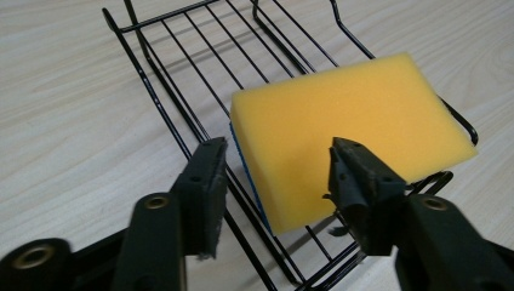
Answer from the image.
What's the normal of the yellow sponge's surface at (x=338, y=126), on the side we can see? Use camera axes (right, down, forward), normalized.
x=0.12, y=-0.34, z=-0.93

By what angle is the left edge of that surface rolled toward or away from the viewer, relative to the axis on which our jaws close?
7 deg toward the viewer

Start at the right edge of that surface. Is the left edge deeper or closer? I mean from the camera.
Closer

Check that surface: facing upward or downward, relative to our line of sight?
Upward

